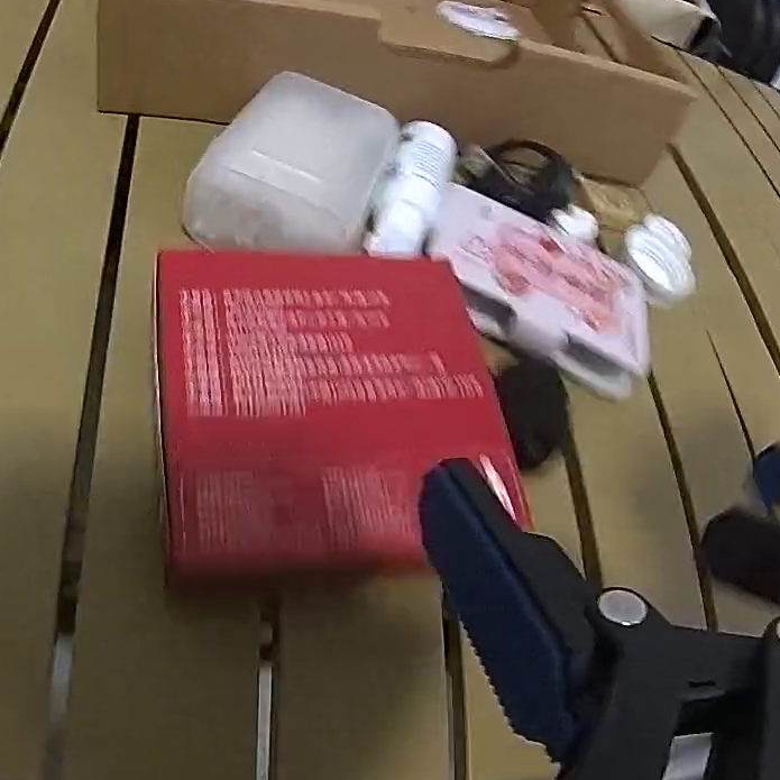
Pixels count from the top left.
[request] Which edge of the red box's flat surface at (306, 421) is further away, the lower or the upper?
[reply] the upper edge
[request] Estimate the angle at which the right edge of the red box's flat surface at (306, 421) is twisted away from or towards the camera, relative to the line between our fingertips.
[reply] 4 degrees away from the camera
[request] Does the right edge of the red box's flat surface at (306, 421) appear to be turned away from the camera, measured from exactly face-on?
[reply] yes
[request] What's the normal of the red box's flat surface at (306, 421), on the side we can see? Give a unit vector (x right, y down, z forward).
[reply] [0.34, -0.47, -0.81]
